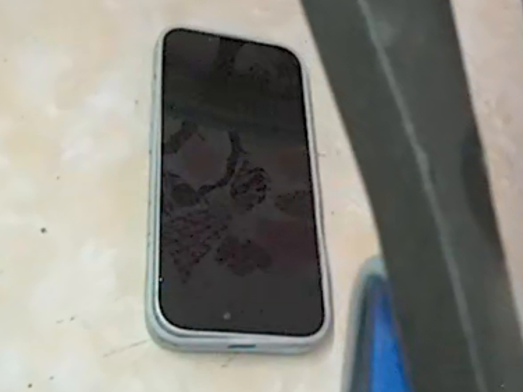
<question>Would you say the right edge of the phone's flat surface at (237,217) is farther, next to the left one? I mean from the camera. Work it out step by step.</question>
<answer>Normal (right, down, forward): [0.30, -0.55, -0.78]
Result: yes</answer>
